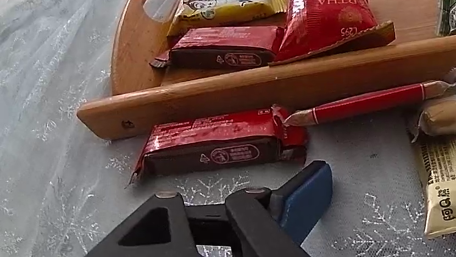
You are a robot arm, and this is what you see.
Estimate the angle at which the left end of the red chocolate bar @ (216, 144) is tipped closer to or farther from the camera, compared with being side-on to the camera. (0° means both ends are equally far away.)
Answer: 18° farther
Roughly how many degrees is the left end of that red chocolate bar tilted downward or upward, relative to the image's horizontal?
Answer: 10° down
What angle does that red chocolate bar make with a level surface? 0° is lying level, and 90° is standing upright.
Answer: 1°
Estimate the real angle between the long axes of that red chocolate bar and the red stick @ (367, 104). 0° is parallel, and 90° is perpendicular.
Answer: 10°
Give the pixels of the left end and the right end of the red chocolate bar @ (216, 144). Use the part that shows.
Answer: (127, 159) and (306, 127)
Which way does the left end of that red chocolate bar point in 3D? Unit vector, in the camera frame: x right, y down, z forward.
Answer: (-0.95, 0.18, 0.26)
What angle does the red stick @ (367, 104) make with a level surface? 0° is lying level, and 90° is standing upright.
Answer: 7°
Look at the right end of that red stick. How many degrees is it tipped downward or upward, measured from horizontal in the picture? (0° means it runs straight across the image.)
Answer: 13° up
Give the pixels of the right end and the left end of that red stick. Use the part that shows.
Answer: (452, 85) and (283, 123)
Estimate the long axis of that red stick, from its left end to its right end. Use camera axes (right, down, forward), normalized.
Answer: (0.88, -0.20, -0.42)
